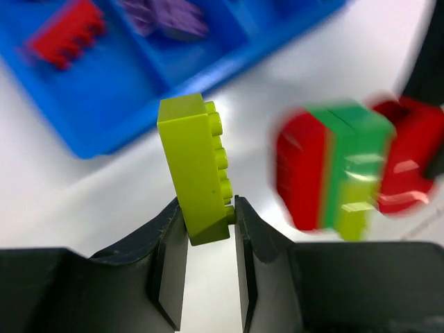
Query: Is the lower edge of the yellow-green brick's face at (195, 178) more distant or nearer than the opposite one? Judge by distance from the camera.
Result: more distant
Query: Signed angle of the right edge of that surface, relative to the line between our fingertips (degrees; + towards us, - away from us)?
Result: -8
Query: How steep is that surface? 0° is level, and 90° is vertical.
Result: 25°
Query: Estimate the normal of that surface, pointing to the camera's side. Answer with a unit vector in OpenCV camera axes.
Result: [0.14, 0.45, -0.88]
